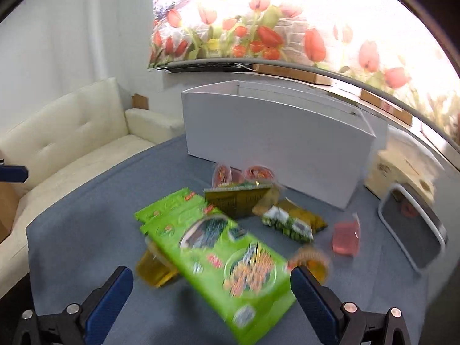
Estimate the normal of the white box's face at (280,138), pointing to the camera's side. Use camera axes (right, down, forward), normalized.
(-0.49, 0.46, -0.74)
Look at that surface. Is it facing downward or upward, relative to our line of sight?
down
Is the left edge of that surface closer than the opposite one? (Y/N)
N
